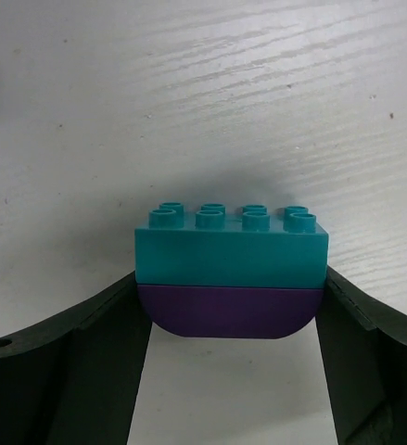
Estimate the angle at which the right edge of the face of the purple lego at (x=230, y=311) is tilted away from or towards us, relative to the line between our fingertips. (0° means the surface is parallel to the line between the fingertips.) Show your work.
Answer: Normal (right, down, forward): x=-0.09, y=0.27, z=-0.96
Line between the fingertips: x=0.99, y=-0.01, z=-0.13
Result: Away by 2°.
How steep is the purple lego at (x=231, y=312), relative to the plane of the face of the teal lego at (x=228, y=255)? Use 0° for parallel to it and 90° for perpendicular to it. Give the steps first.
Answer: Ends: right (x=323, y=313); left (x=136, y=310)
Axis, left to right (right, down, forward): x=1.00, y=0.02, z=-0.09
Other normal: x=-0.09, y=0.15, z=-0.99
Result: 0°.
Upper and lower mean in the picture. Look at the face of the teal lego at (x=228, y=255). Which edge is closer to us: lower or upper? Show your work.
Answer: Normal (right, down, forward): x=-0.09, y=0.15, z=-0.99
Result: Upper.
